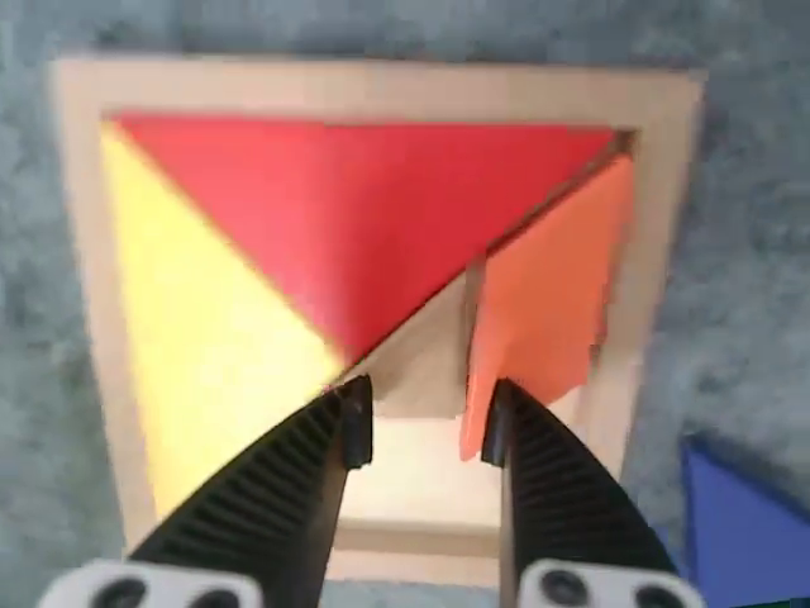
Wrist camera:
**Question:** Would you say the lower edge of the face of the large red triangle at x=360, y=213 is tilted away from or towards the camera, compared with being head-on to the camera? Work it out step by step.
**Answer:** Normal (right, down, forward): [-0.09, 0.35, -0.93]
Result: Away

